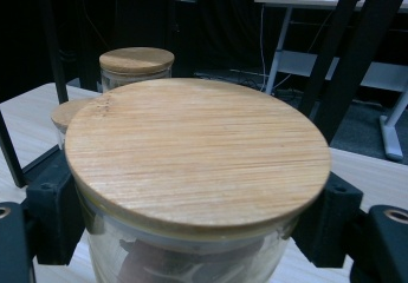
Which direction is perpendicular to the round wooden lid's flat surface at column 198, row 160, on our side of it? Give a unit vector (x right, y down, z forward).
[0.14, -0.79, -0.60]
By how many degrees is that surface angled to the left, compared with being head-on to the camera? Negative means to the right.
-11
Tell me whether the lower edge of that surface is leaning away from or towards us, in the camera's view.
Towards.
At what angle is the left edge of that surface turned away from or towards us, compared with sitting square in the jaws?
1 degree towards.
